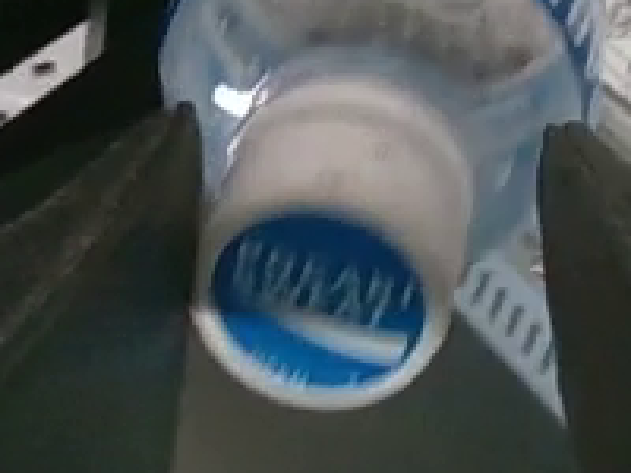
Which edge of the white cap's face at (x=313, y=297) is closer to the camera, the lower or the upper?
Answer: the upper edge
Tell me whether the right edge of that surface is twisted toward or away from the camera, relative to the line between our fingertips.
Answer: toward the camera
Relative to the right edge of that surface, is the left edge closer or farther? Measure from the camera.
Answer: farther
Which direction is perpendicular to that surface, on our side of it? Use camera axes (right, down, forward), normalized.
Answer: [-0.19, 0.44, -0.88]
